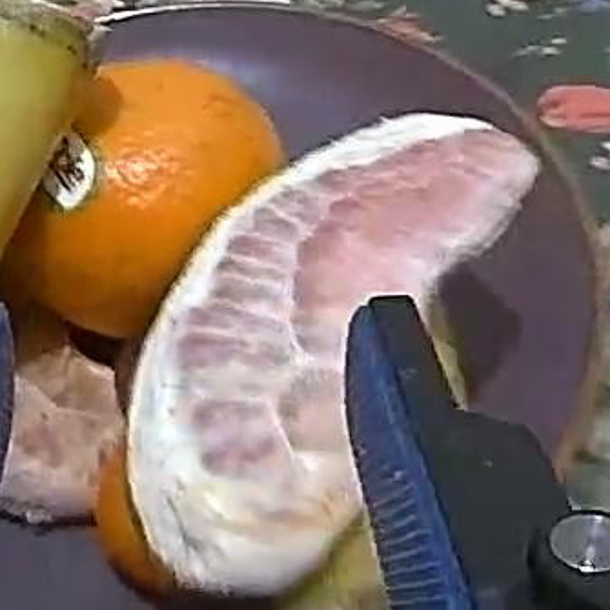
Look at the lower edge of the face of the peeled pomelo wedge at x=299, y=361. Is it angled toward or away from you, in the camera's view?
Toward me

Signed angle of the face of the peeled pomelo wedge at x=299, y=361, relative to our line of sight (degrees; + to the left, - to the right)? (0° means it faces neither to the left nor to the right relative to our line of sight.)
8

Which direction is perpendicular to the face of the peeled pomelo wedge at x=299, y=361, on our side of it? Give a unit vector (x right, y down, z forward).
x=-0.11, y=-0.63, z=-0.77

